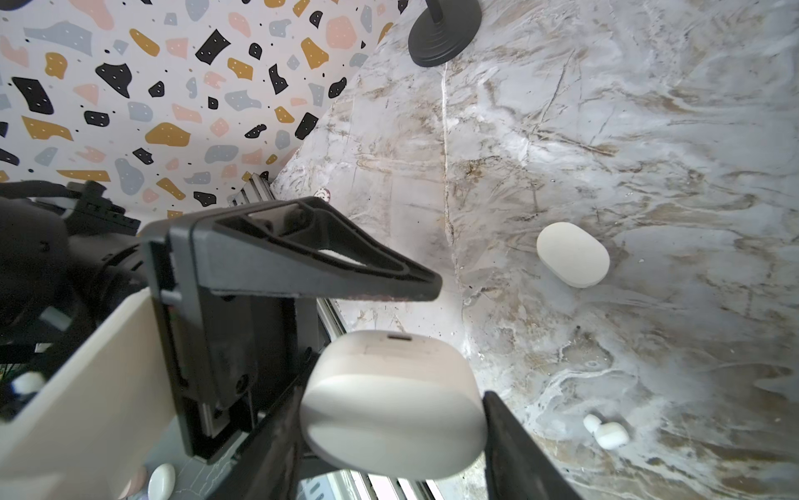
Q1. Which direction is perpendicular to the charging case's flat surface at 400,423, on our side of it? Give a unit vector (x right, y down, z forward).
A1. [-0.05, 0.31, -0.95]

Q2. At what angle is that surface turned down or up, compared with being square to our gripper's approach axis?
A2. up by 10°

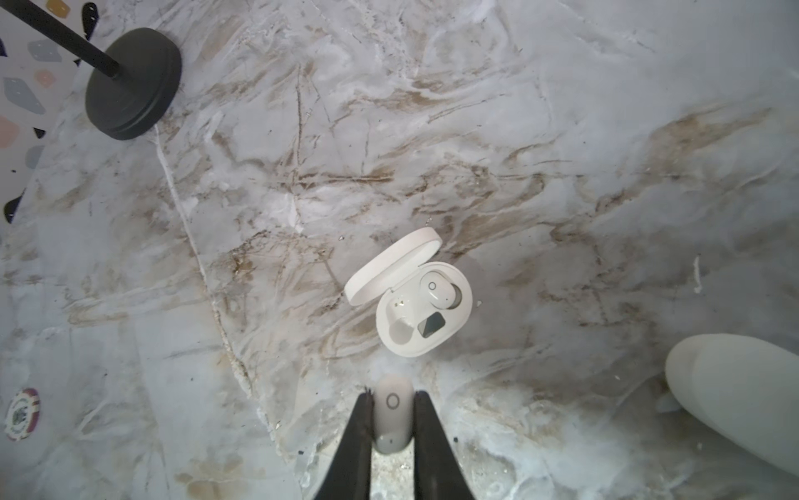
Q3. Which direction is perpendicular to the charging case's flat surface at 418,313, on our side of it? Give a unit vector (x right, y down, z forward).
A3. [-0.23, -0.27, -0.94]

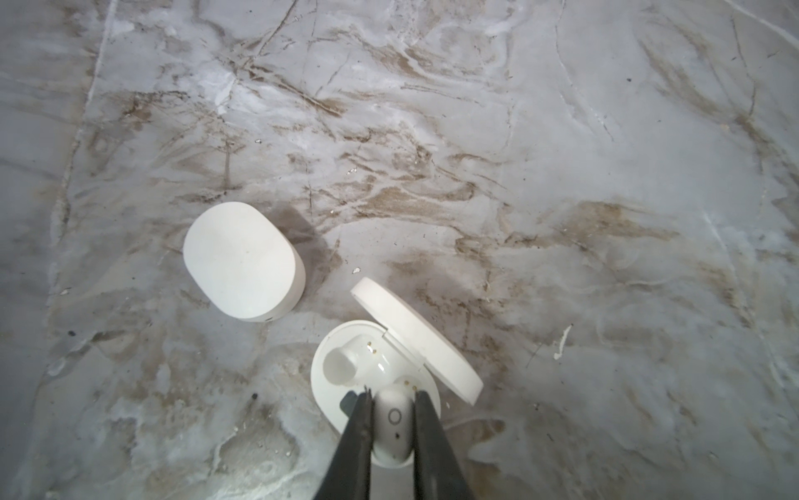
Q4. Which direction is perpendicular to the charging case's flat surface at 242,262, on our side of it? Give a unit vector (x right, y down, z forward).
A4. [0.03, -0.32, -0.95]

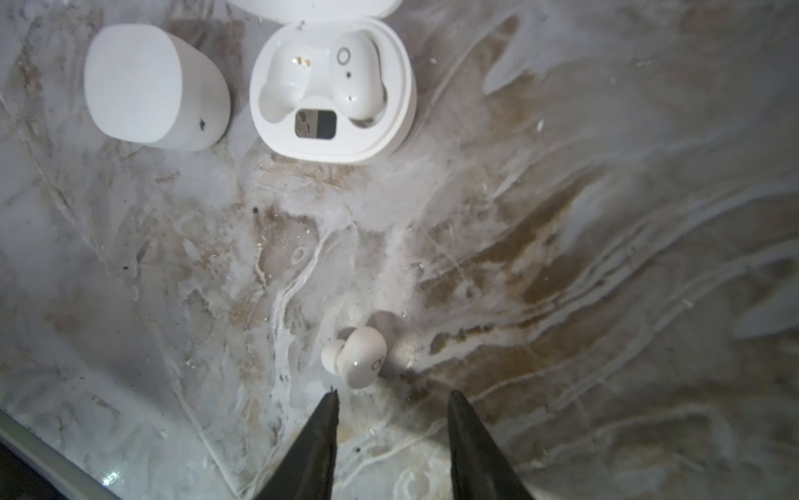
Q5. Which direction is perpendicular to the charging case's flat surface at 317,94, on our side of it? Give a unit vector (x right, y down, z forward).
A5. [-0.32, 0.04, -0.95]

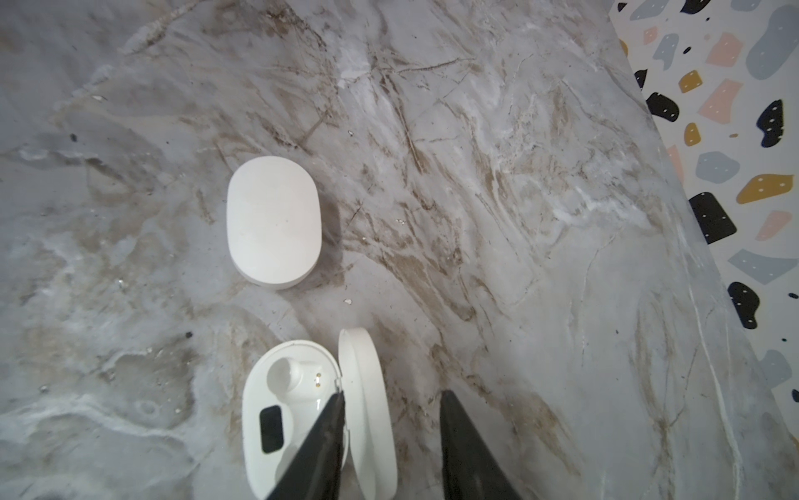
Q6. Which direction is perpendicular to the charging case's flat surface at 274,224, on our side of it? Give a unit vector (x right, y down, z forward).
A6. [0.39, -0.27, -0.88]

